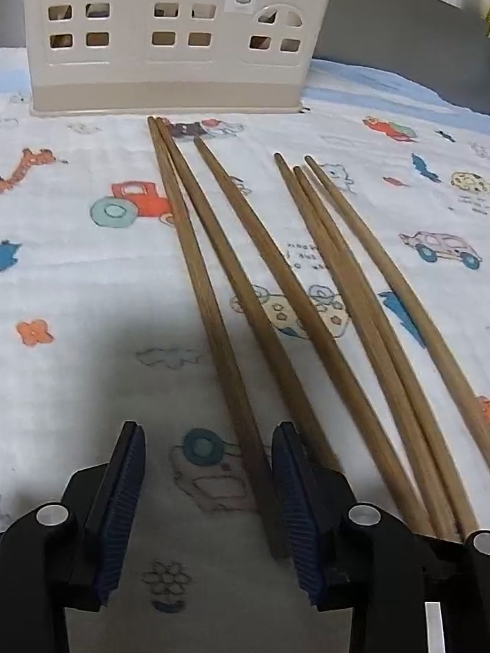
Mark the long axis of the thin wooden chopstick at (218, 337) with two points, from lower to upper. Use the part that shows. (284, 557) and (150, 117)
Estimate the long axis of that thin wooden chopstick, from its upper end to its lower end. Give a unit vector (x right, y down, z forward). (0.29, 0.82, -0.49)
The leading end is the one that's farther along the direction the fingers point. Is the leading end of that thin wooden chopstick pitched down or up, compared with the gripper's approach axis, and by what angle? up by 42°
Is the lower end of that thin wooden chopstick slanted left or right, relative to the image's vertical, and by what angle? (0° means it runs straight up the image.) right by 17°
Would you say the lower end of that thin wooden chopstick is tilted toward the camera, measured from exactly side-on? yes
